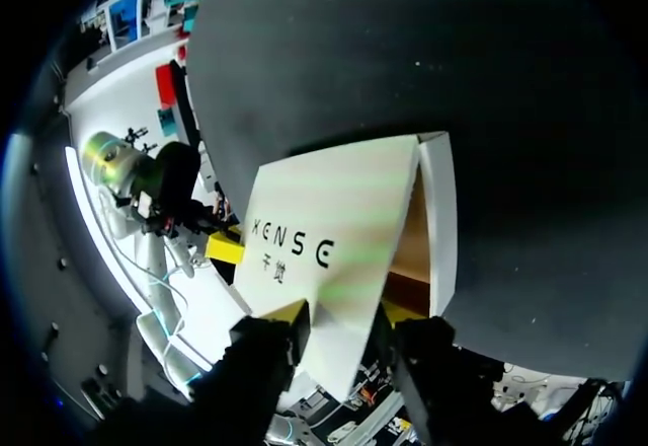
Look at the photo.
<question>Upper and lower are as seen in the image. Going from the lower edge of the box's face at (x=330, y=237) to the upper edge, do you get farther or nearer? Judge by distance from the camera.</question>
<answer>Farther</answer>
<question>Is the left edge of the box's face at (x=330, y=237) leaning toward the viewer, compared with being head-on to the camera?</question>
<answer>No</answer>
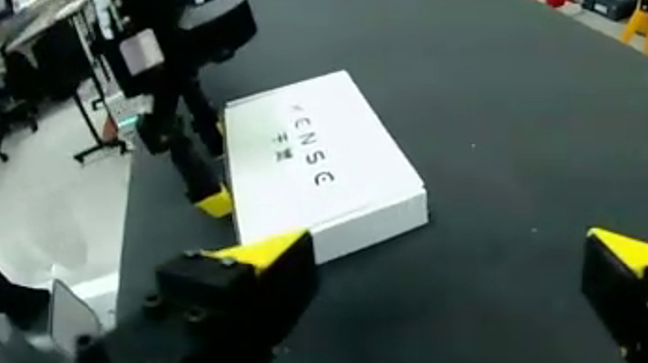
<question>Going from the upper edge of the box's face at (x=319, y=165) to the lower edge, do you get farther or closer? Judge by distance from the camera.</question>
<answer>Closer</answer>
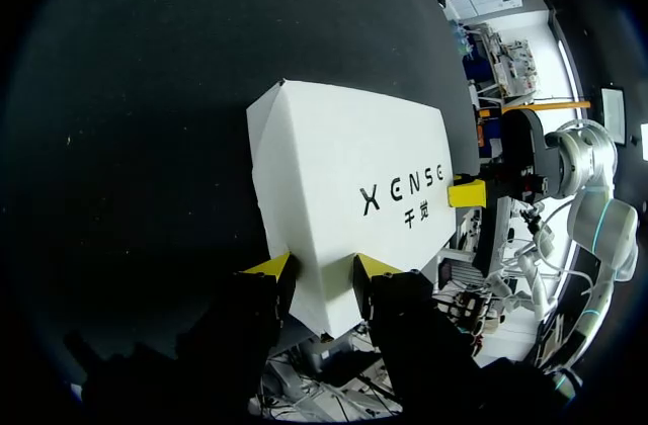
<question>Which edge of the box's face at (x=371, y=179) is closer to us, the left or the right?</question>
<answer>Left</answer>
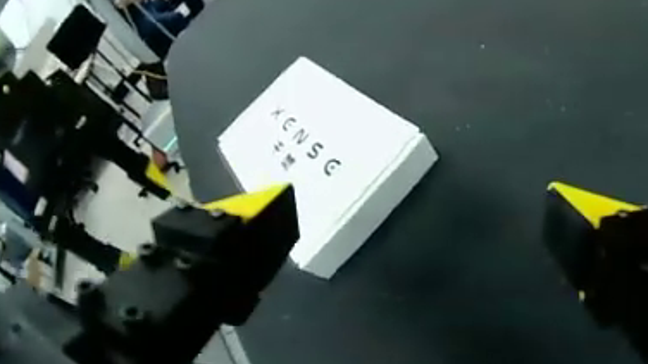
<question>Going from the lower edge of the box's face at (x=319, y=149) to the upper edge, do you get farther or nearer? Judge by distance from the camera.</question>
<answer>Farther</answer>
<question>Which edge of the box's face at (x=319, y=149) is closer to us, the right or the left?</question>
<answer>Right</answer>
